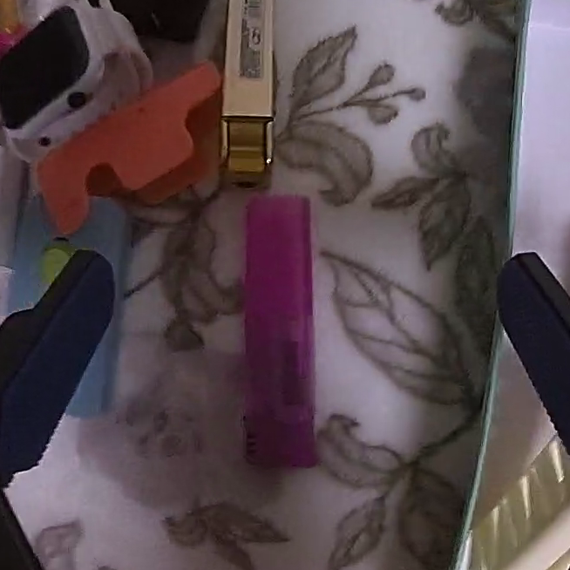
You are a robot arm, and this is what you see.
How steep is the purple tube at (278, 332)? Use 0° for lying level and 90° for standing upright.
1°
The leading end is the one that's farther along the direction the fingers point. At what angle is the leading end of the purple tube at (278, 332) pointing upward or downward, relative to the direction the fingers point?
up by 50°
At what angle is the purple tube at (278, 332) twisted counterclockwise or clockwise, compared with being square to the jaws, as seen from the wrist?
CCW by 2°
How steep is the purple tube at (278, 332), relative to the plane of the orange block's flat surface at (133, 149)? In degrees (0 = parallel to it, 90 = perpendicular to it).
3°
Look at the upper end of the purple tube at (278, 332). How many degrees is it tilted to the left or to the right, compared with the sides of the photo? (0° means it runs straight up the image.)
left by 1°
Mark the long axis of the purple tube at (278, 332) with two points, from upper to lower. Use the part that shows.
(277, 195) and (281, 467)
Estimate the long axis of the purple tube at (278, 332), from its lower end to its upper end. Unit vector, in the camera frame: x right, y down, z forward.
x=-0.01, y=-0.99, z=0.12
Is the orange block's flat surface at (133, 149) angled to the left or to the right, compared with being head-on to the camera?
left
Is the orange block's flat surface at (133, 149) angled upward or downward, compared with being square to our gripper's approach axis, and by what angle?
up by 37°
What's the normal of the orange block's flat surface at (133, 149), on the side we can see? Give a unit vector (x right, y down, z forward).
x=-0.09, y=-0.07, z=-0.99
